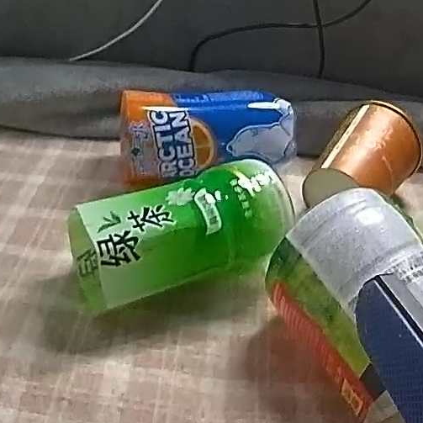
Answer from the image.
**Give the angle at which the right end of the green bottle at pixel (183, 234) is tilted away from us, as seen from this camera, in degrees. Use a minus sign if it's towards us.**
22

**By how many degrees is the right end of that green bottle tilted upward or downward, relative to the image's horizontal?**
up by 19 deg

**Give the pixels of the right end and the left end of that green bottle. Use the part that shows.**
(289, 195) and (75, 270)

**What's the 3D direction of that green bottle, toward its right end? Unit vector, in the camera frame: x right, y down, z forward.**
(0.86, -0.30, 0.41)

